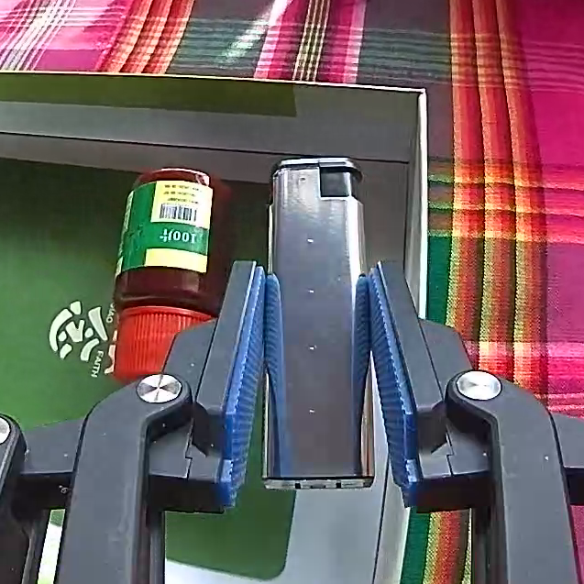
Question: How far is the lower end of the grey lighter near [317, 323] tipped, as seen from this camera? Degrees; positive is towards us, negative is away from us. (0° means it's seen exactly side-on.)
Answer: 19

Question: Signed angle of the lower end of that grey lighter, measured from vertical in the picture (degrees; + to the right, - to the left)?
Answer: 0

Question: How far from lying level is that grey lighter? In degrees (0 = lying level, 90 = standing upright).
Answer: 2 degrees.

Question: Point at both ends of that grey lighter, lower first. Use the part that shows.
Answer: [318, 488] and [315, 158]

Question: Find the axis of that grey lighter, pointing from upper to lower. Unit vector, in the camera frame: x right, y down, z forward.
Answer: [-0.01, 0.93, -0.36]

